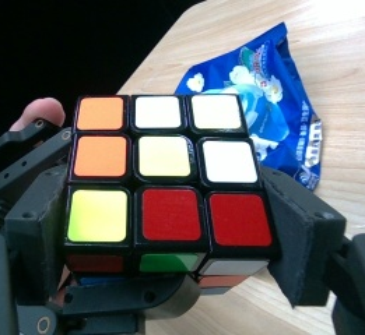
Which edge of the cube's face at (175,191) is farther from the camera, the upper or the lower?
The upper edge.

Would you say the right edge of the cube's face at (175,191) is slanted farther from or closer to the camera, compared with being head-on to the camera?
Farther from the camera.

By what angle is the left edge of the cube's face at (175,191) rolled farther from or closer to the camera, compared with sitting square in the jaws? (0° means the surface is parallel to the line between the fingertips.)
Closer to the camera by 1°.

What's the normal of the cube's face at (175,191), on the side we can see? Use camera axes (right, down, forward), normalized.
x=0.14, y=-0.57, z=-0.81

